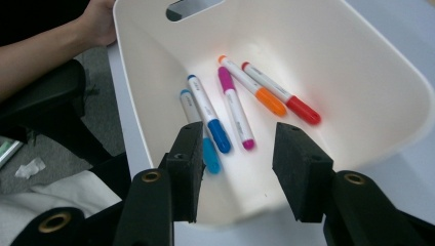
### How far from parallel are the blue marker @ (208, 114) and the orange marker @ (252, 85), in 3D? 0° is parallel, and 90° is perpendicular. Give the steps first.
Ends: upper (190, 75); lower (227, 152)
Axis, lower to upper (right, down, forward): (-0.39, -0.80, 0.45)
Other ends: right (284, 114); left (219, 57)
Other axis, left to right: (0.60, 0.66, -0.45)
Result: 15 degrees

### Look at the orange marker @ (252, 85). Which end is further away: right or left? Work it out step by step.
Ends: right (284, 114); left (219, 57)
Axis, left to right (right, down, forward): (0.60, 0.66, -0.45)
Result: Left

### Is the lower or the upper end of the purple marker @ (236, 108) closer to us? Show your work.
Ends: lower (251, 149); upper (221, 67)
Axis, upper to lower (right, down, forward): (0.27, 0.87, -0.42)
Result: Lower

